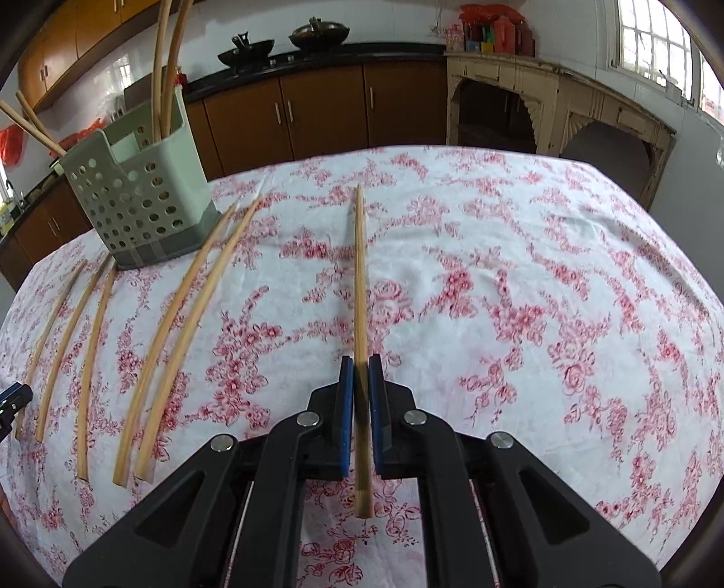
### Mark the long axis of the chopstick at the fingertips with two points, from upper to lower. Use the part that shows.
(x=359, y=185) and (x=363, y=518)

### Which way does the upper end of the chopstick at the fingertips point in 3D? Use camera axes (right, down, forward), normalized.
x=-0.01, y=-0.72, z=0.69

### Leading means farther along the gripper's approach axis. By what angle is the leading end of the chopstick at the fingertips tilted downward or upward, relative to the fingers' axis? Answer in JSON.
{"direction": "up", "degrees": 31}

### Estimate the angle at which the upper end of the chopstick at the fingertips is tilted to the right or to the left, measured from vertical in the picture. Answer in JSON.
{"direction": "left", "degrees": 1}

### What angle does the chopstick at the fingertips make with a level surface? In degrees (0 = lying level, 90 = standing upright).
2 degrees

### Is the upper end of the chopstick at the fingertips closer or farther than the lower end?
farther

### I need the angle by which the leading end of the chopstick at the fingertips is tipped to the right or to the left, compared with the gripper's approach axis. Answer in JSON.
{"direction": "left", "degrees": 1}

